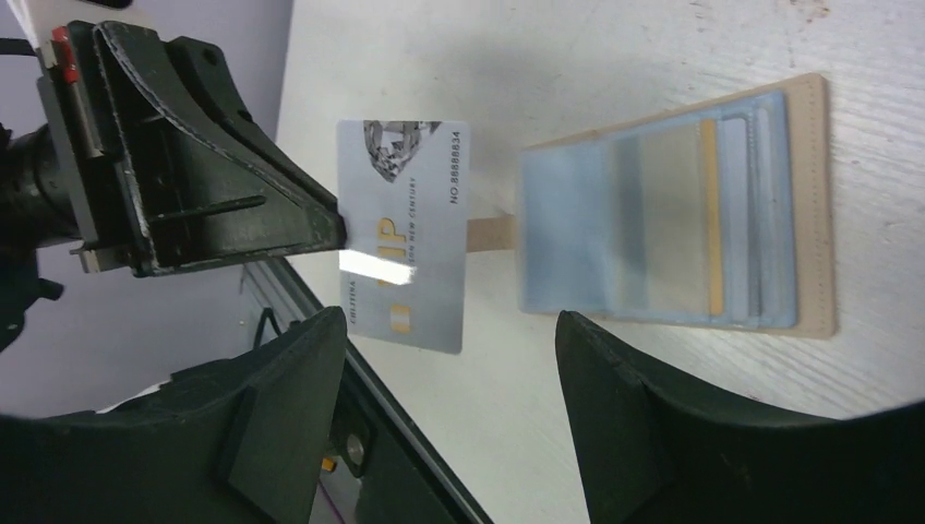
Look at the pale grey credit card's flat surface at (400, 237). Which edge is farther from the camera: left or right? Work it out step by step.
Normal (right, down, forward): x=-0.34, y=0.20, z=-0.92
Result: Left
